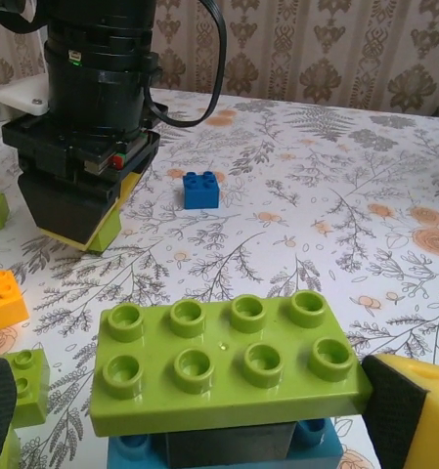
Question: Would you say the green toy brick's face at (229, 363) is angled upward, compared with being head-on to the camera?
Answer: Yep

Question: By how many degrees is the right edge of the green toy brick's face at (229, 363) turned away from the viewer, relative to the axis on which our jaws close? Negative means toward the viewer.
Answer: 1

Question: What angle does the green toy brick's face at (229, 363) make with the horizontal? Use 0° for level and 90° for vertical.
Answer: 2°

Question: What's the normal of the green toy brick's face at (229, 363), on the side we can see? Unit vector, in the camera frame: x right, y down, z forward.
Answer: x=0.06, y=-0.80, z=-0.60

